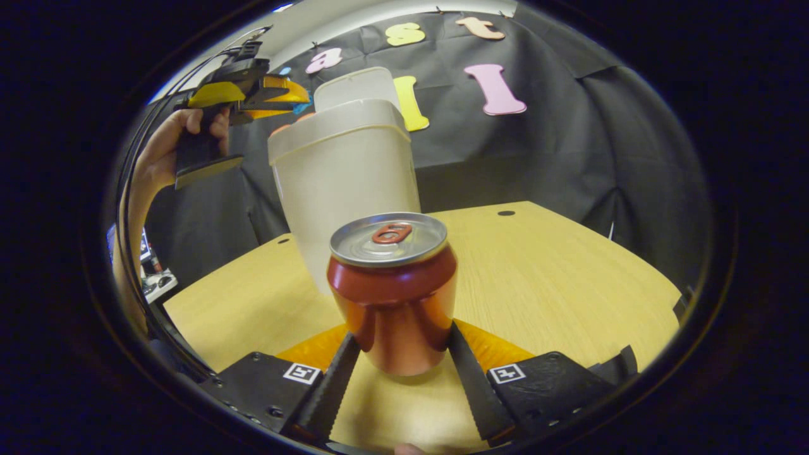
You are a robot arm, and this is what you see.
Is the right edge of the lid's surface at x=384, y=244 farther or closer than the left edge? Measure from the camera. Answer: Closer.
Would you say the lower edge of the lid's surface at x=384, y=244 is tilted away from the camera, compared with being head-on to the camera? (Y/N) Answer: N
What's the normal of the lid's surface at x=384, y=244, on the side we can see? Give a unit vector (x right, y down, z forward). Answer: [-0.09, -0.88, -0.46]
